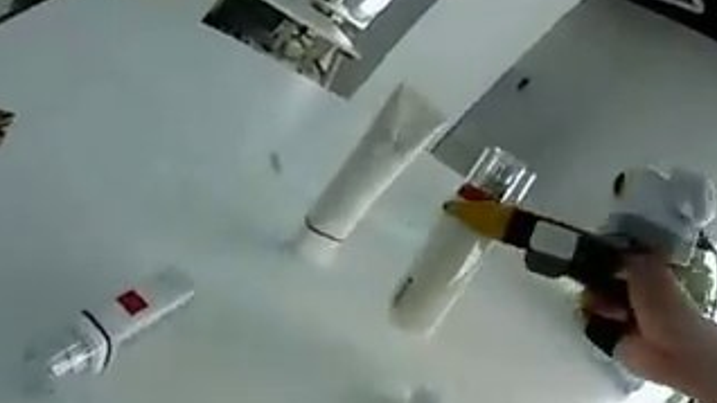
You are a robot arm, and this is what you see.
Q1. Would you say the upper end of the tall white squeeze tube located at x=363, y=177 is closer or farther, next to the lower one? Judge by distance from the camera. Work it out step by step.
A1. Ends: upper x=426, y=99; lower x=303, y=258
Axis, lower to upper (right, down, forward): (0.57, -0.76, -0.30)
Result: Closer.

